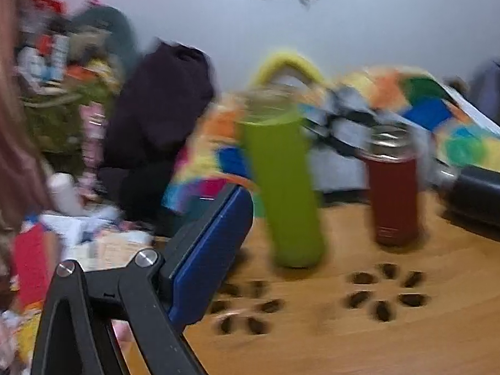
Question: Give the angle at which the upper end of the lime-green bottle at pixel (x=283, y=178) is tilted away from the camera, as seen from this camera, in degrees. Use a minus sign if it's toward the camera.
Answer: -29

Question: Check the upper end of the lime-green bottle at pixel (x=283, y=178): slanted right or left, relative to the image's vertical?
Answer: left

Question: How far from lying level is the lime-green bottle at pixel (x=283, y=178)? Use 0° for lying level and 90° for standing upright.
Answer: 89 degrees

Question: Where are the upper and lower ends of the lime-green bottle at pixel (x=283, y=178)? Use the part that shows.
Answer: (x=267, y=87) and (x=305, y=268)

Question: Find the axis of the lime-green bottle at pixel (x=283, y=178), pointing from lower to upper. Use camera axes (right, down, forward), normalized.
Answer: x=-0.21, y=-0.87, z=-0.45

